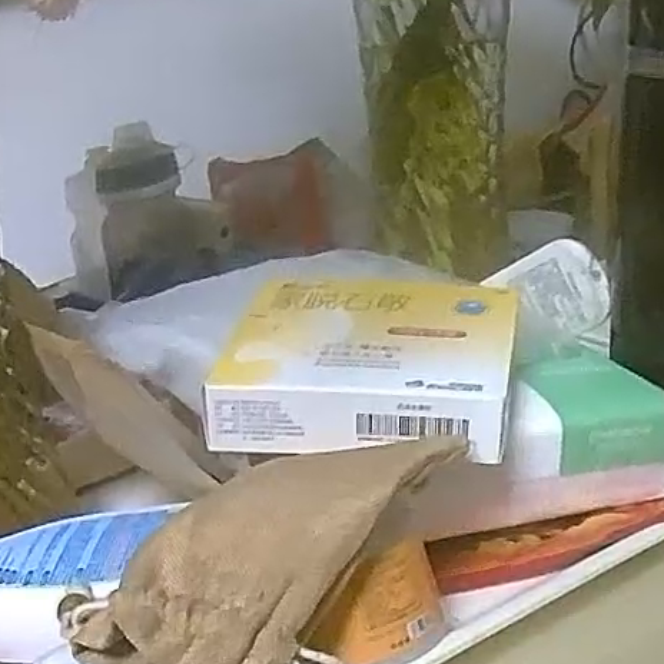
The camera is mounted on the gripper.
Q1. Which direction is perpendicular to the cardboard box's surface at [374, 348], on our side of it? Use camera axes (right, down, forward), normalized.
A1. [-0.03, -0.90, -0.44]

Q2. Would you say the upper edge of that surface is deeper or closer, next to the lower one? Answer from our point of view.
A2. Deeper

